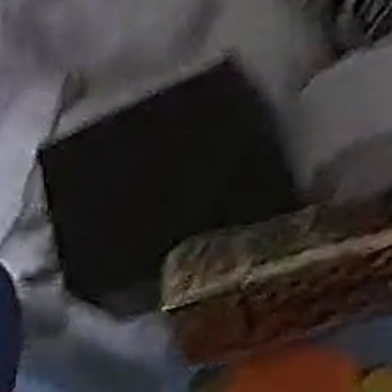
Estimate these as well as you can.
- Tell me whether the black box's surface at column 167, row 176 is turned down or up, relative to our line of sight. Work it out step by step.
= Normal (right, down, forward): (-0.43, -0.30, -0.85)
Result: up
